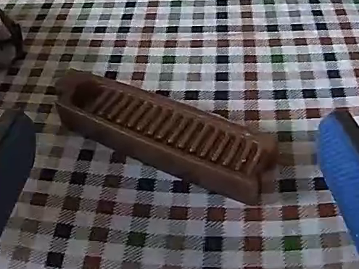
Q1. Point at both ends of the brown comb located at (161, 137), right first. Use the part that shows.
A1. (273, 180) and (51, 87)

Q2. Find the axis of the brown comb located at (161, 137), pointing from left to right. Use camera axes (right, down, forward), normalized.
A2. (0.86, 0.35, -0.37)

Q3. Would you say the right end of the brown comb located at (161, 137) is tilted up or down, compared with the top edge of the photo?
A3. Down.

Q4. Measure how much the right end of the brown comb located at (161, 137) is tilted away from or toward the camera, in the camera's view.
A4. 25 deg toward the camera.

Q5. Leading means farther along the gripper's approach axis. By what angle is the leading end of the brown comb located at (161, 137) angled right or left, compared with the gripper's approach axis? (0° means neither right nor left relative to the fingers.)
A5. 59 deg left.

